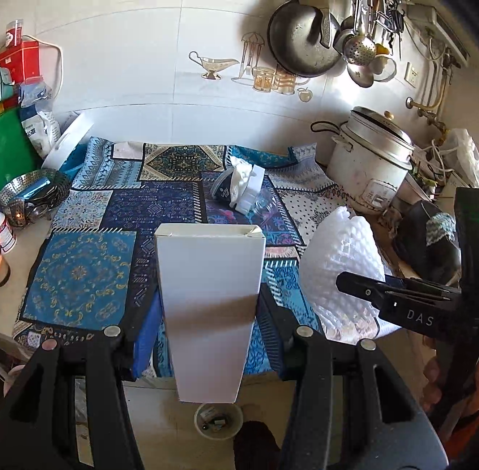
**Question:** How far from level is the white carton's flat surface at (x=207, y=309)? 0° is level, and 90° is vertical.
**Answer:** 64°

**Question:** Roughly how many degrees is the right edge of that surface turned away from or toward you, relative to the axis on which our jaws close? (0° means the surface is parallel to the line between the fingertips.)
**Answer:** Toward by 1°

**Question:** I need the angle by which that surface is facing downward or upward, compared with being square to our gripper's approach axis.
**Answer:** Down by 4°

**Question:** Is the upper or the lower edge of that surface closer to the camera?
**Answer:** Upper

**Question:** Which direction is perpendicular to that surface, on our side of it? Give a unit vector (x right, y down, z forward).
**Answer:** [0.12, 0.33, -0.94]

